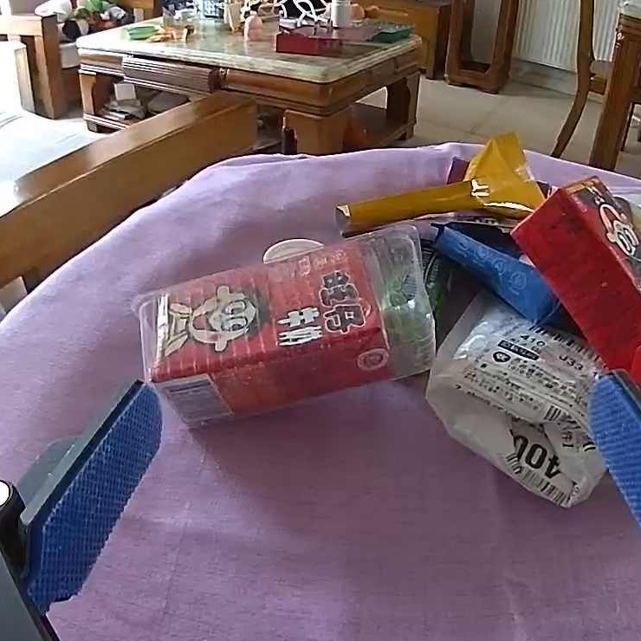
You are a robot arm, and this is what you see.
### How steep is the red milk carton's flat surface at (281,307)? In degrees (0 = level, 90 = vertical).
17 deg

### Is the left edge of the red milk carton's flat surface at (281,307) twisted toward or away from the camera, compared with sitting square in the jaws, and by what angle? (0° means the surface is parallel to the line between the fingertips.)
8 deg away from the camera

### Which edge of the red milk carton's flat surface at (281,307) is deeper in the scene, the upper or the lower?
The upper edge

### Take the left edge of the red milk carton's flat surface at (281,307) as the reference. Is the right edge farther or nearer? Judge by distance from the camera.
Nearer

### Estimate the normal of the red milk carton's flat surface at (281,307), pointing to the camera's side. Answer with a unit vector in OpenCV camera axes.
(-0.20, -0.59, -0.78)

